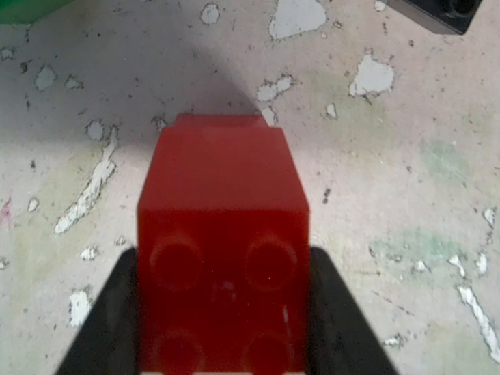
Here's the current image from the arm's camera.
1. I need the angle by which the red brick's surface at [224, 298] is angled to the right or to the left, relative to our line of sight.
1 deg to the right
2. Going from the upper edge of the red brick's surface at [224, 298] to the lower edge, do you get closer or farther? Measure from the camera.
farther
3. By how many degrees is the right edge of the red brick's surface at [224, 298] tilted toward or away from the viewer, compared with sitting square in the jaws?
1 deg away from the viewer
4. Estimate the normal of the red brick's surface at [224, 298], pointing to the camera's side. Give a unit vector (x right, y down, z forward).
(0.07, 0.33, -0.94)
